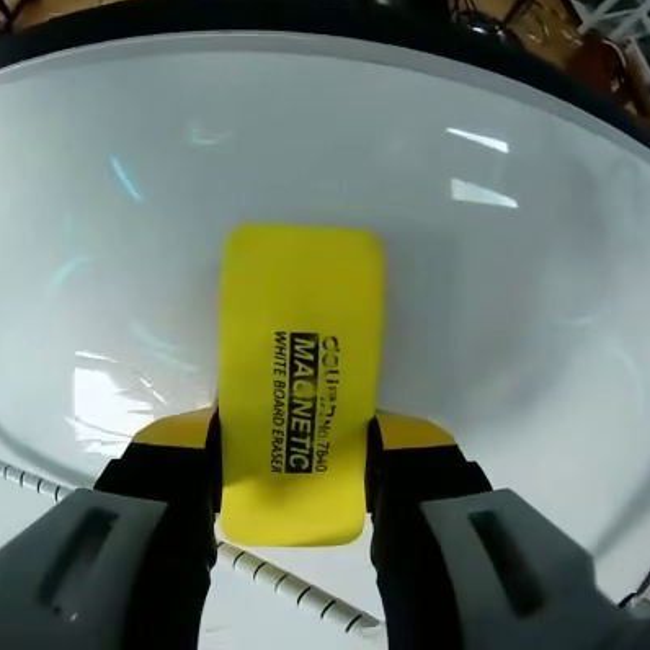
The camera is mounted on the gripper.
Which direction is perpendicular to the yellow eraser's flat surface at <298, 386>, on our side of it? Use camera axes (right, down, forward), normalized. [0.13, 0.06, -0.99]
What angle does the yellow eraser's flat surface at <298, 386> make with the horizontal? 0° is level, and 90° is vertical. 2 deg
